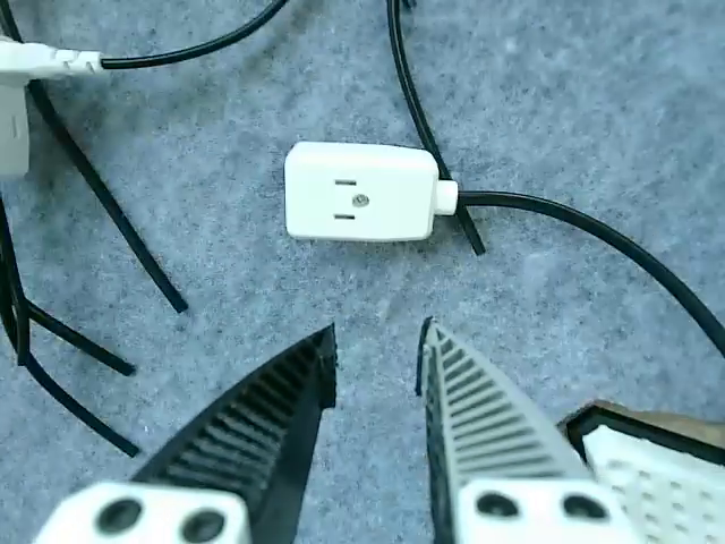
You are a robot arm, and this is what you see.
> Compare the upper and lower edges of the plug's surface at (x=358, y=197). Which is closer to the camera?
Upper.
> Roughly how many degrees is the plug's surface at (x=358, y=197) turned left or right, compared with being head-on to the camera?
6° left.
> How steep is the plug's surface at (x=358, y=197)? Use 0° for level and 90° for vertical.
10°.
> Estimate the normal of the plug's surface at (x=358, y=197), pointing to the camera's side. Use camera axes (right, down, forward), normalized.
(-0.10, 0.41, -0.91)
